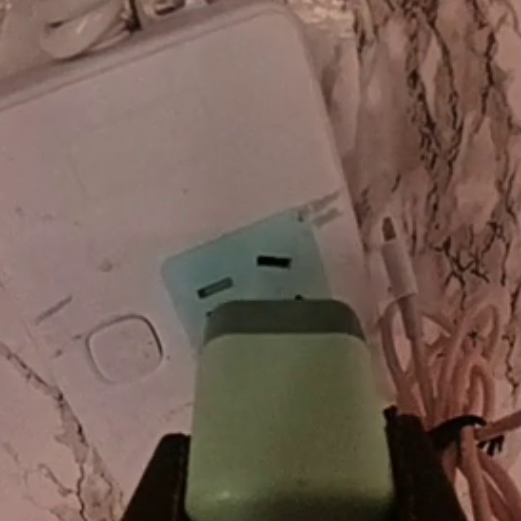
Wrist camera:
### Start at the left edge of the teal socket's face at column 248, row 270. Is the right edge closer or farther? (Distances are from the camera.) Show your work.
Normal (right, down, forward): [0.28, 0.40, -0.87]
Result: farther

